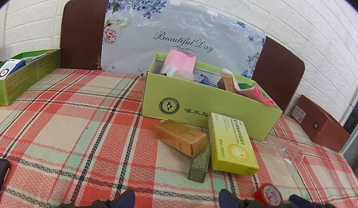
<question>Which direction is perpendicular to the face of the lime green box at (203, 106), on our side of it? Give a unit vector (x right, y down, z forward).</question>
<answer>x=0.03, y=0.51, z=-0.86</answer>
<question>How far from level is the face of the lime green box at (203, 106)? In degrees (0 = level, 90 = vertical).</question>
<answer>88 deg.</answer>
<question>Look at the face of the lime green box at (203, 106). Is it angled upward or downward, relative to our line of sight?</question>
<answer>Down.</answer>
